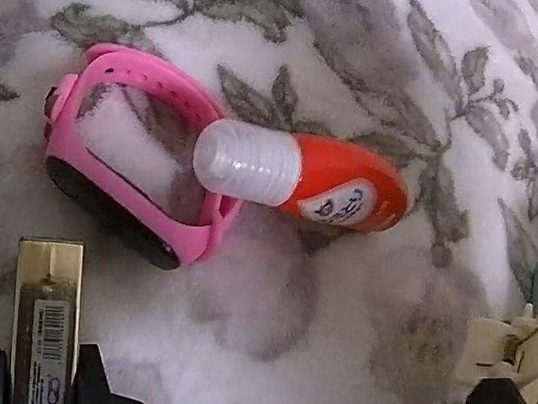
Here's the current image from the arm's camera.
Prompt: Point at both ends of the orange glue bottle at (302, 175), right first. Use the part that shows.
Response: (408, 204) and (194, 150)

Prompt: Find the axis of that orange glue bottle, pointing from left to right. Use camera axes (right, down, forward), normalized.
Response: (0.82, 0.15, 0.56)

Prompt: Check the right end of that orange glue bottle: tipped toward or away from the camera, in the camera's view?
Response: away

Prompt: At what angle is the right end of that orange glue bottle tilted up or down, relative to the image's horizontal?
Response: 14 deg down

